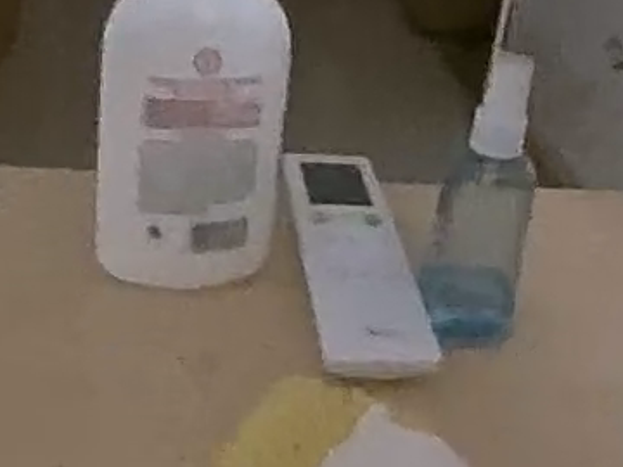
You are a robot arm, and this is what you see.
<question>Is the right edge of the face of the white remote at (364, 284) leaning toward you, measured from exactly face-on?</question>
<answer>No</answer>
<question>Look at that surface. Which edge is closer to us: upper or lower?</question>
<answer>Lower</answer>
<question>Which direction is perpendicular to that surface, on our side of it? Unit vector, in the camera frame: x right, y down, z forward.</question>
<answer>(0.10, -0.86, -0.50)</answer>
